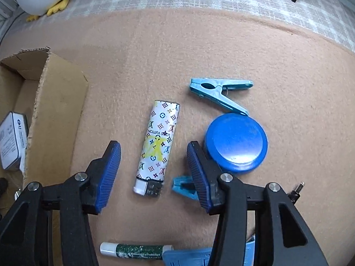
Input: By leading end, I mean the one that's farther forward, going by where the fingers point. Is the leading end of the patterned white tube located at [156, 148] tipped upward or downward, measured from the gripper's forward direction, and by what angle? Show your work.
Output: Ends: upper [167, 101]; lower [145, 195]
Axis, lower to upper (right, down, forward): [0.20, -0.98, 0.06]
Fingers: [-0.14, -0.43, 0.89]
Result: 63° up
